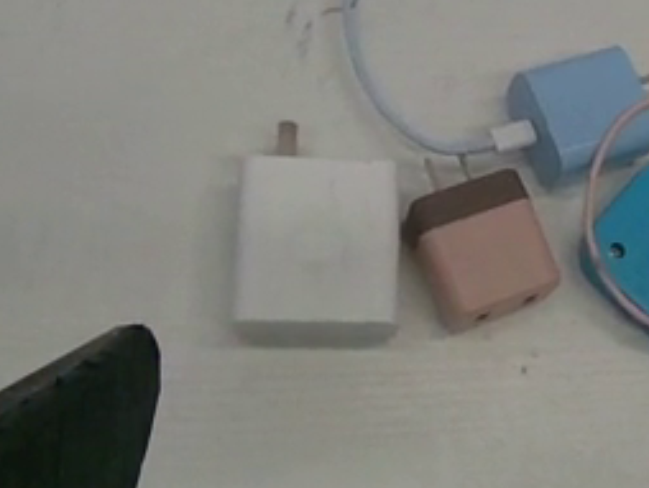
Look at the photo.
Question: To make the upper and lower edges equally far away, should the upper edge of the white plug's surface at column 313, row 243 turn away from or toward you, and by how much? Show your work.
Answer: Normal (right, down, forward): (0.03, -0.26, -0.97)
Result: turn it toward me by 15°

